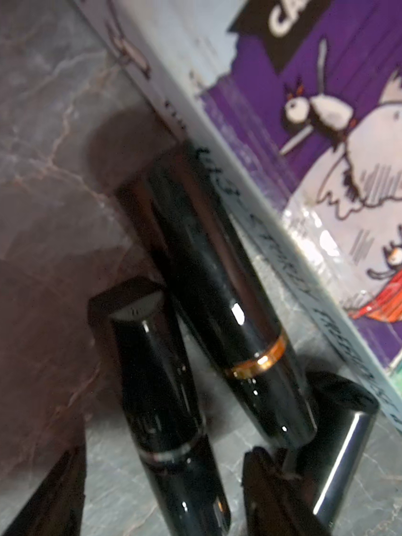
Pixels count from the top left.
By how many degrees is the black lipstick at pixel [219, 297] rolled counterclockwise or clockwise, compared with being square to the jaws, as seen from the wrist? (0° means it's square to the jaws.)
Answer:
counterclockwise by 32 degrees
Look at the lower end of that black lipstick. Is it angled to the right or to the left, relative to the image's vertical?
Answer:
to the right
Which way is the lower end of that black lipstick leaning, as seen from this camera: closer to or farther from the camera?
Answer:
farther from the camera
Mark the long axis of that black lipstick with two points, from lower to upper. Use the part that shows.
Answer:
[303, 445] and [145, 166]
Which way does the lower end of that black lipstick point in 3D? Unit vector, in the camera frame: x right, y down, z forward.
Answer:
[0.49, 0.81, 0.31]
